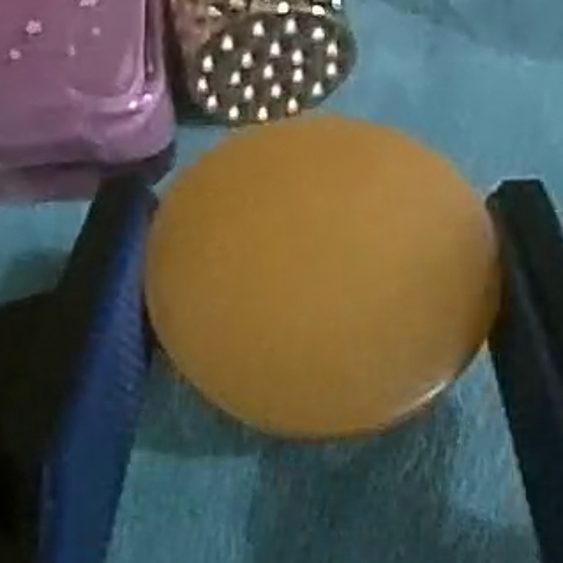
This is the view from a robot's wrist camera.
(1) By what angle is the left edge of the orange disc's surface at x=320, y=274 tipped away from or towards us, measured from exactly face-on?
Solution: 5° towards us
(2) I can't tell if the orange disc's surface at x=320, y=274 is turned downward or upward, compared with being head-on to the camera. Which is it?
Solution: upward
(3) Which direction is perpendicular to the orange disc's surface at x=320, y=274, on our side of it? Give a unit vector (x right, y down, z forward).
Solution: [0.05, -0.29, -0.96]
